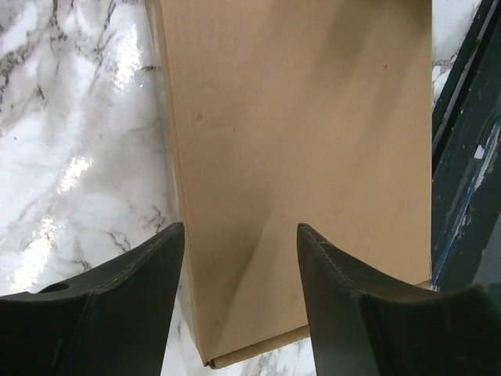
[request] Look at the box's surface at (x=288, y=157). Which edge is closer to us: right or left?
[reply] the left edge
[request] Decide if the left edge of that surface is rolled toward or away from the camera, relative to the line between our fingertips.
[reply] toward the camera
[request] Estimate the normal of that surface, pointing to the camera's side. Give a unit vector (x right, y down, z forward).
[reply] (0.36, 0.13, -0.93)
